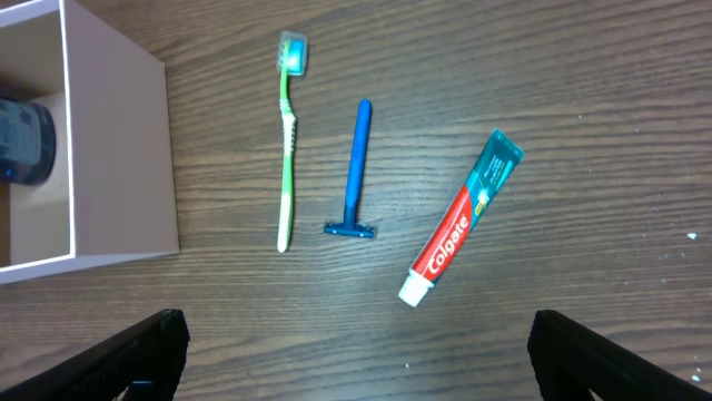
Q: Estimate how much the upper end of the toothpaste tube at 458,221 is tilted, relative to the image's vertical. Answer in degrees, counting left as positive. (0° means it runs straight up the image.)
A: -34
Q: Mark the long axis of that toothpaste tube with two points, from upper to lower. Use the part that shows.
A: 514,137 and 405,301
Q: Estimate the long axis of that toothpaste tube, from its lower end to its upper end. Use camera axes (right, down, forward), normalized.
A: (0.57, -0.82, 0.07)
